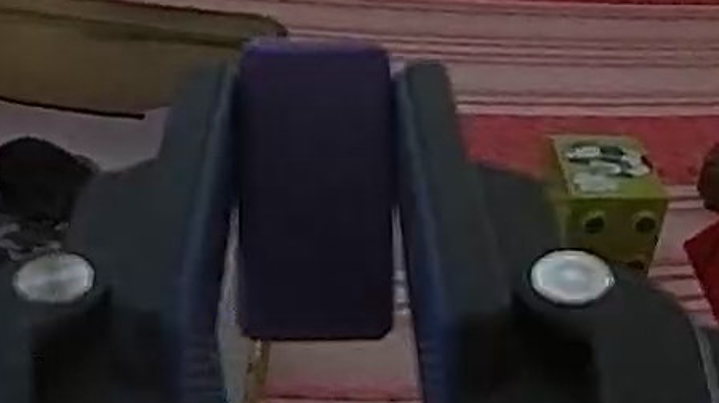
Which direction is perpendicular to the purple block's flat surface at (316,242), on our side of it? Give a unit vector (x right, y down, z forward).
(0.08, 0.28, -0.96)
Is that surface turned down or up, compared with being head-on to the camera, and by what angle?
down by 18°
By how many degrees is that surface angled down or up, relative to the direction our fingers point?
up by 20°
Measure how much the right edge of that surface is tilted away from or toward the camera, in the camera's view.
away from the camera by 2°
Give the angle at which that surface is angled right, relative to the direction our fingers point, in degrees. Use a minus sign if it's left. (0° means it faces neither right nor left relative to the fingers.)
1
